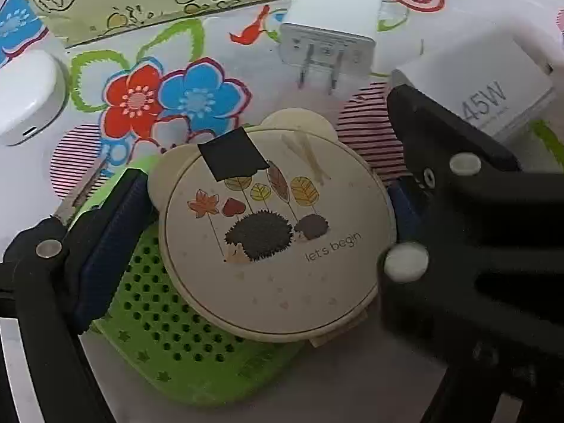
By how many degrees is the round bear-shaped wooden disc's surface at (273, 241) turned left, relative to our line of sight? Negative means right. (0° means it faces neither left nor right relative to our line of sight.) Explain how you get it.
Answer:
Normal (right, down, forward): [0.07, -0.37, -0.93]
Result: -3
